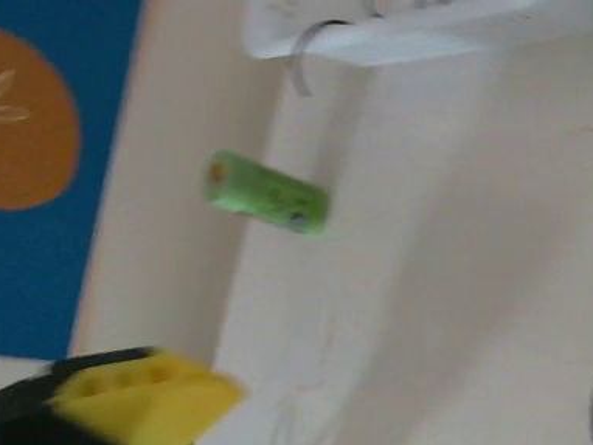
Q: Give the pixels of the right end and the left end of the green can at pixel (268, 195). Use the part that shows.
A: (327, 216) and (206, 174)
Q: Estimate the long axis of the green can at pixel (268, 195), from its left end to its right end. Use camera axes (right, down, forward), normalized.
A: [0.83, 0.25, 0.49]
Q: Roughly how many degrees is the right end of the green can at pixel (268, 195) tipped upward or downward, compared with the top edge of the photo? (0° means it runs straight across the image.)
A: 19 degrees down.
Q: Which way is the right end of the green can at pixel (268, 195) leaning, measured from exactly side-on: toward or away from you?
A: Away.
